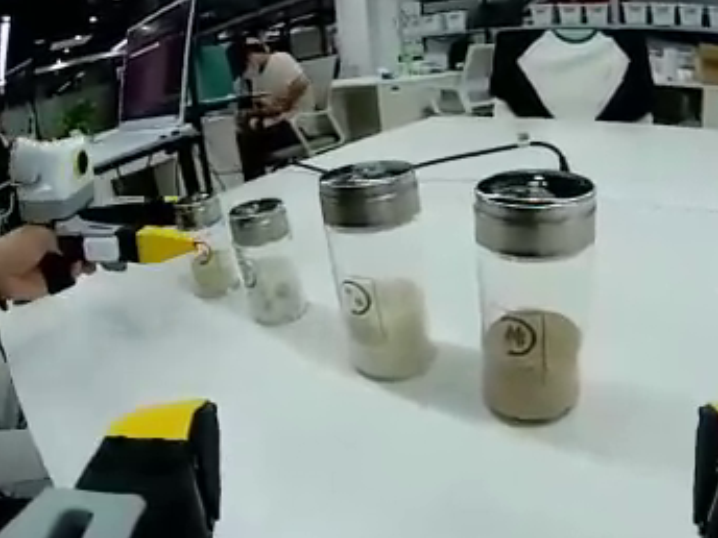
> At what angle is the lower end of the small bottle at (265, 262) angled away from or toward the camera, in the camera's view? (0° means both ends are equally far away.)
23 degrees away.
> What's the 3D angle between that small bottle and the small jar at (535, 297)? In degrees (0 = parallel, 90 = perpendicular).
2 degrees.
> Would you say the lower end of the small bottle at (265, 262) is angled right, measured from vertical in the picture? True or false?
True.
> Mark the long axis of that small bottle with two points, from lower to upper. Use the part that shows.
(282, 324) and (252, 201)
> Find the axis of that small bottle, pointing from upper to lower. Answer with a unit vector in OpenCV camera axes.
x=0.15, y=0.89, z=0.43
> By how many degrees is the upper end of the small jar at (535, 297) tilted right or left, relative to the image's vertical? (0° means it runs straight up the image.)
3 degrees right.
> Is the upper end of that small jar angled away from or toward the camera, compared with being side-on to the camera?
Toward.
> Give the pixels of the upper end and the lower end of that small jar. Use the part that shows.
(539, 171) and (525, 422)
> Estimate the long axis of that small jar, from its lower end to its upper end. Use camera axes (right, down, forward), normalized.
x=-0.12, y=-0.89, z=-0.44
